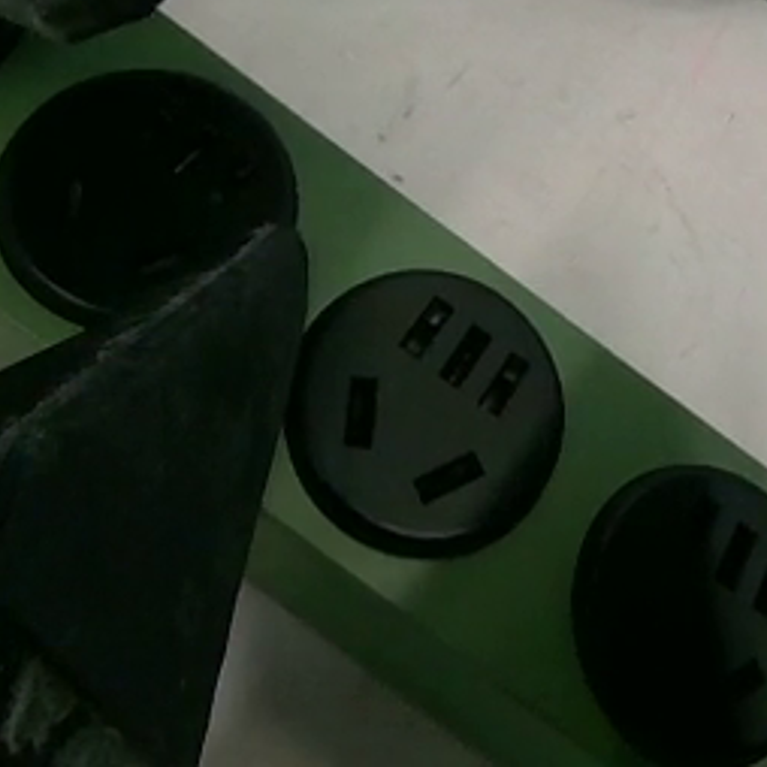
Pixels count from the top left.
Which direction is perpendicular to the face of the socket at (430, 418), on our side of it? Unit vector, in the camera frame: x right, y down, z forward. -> [0.29, -0.34, -0.90]
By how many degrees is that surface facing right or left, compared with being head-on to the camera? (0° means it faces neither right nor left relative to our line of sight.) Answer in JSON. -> {"direction": "right", "degrees": 20}
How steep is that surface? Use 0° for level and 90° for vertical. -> 1°
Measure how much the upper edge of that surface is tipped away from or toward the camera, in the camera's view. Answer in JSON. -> {"direction": "away", "degrees": 19}
